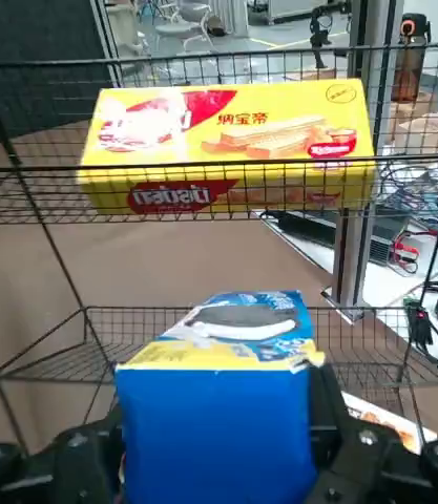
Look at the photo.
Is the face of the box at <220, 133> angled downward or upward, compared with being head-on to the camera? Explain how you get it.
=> Normal (right, down, forward): (-0.16, -0.52, -0.84)
Result: Up.
